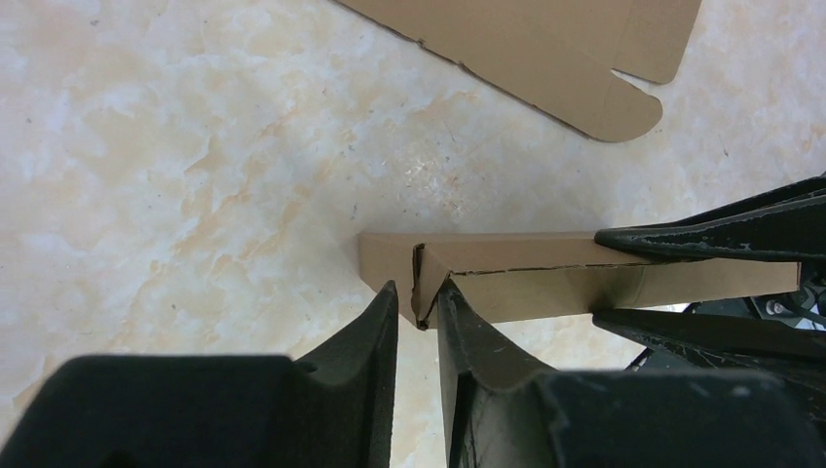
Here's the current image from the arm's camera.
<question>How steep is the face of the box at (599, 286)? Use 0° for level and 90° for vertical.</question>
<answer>26 degrees.</answer>
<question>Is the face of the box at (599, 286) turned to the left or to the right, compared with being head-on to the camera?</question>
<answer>Right.</answer>
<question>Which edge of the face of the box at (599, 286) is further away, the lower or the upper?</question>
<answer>Lower.</answer>
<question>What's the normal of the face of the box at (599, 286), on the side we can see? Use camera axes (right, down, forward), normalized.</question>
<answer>x=0.27, y=0.44, z=-0.86</answer>
